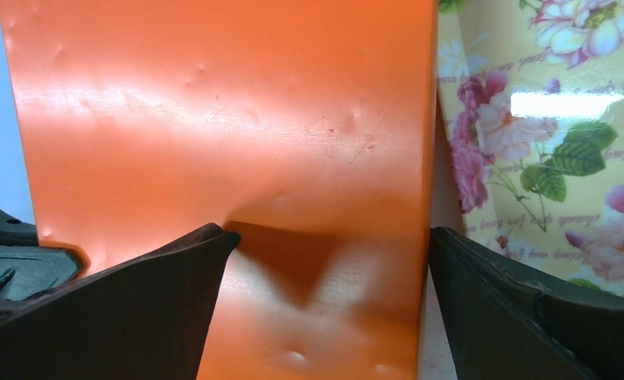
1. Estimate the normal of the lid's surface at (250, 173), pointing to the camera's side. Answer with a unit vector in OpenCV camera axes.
(-0.35, 0.15, -0.93)
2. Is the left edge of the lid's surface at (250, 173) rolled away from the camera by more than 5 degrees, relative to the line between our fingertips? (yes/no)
Yes
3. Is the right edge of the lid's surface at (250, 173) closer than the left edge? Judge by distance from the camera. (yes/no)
Yes
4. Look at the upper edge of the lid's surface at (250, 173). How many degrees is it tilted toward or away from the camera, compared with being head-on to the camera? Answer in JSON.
{"direction": "toward", "degrees": 7}
